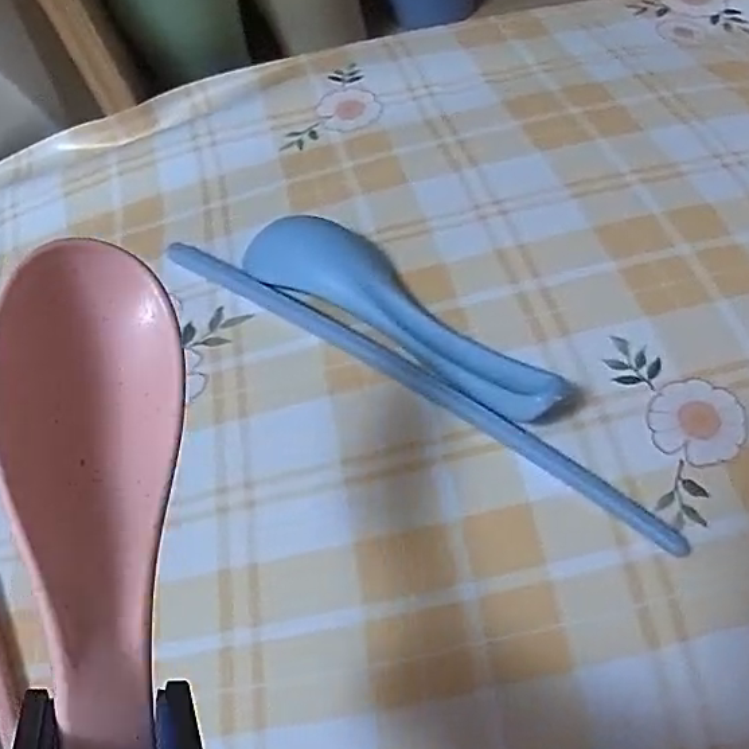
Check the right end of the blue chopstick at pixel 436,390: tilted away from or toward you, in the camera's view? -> toward me
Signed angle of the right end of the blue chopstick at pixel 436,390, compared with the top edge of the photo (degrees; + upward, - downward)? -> -30
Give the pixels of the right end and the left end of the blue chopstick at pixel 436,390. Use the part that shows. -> 688,554 and 167,248
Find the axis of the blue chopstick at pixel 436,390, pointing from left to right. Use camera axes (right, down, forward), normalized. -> (0.71, 0.40, -0.58)
